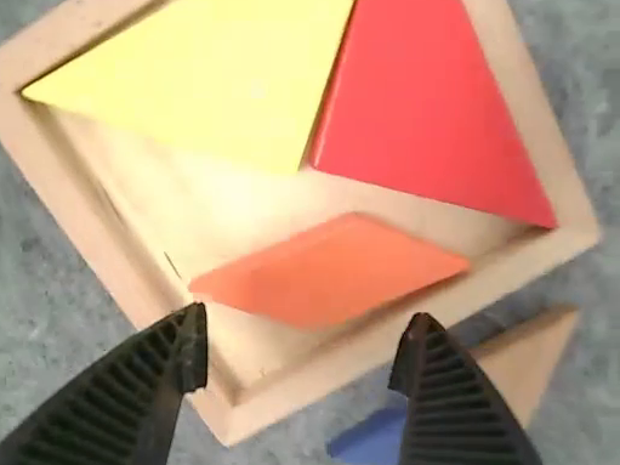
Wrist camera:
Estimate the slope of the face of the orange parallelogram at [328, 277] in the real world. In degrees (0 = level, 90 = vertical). 0 degrees.
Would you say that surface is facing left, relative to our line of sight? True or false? False.
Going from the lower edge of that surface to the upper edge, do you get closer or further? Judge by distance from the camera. Closer.
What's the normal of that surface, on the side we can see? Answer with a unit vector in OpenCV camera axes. (0.17, 0.28, -0.95)
